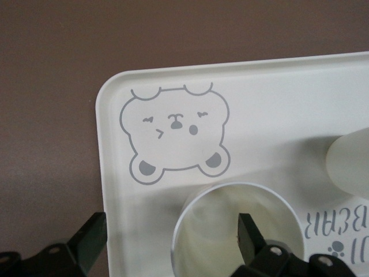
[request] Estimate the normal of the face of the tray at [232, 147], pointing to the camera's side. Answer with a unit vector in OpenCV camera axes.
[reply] [0.05, -0.10, -0.99]
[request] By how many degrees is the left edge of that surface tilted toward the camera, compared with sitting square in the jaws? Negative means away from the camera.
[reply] 4
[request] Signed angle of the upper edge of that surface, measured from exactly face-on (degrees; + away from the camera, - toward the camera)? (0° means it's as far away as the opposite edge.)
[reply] 4
